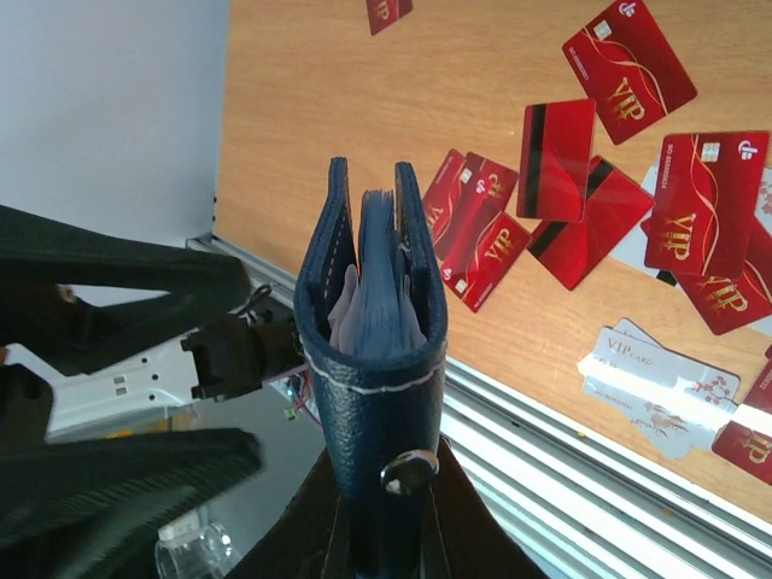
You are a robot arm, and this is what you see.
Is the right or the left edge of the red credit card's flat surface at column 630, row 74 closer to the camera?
the right edge
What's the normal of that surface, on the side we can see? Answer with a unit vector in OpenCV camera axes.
[-0.68, 0.12, -0.72]
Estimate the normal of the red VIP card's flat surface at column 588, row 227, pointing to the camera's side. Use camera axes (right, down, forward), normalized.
[-0.69, 0.11, -0.72]
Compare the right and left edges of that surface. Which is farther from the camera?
the left edge
